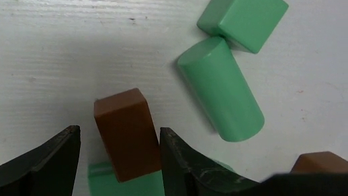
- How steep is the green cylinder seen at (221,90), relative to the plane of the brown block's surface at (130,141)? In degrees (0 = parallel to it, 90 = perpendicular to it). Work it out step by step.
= Ends: upper (196,44); lower (247,138)
Axis, lower to upper (right, down, forward): x=-0.49, y=-0.79, z=-0.38
Other normal: x=0.29, y=0.31, z=-0.90
Result: 3 degrees
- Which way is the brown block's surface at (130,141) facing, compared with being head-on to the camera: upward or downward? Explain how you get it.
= Normal (right, down, forward): x=0.29, y=0.31, z=-0.90
Result: downward
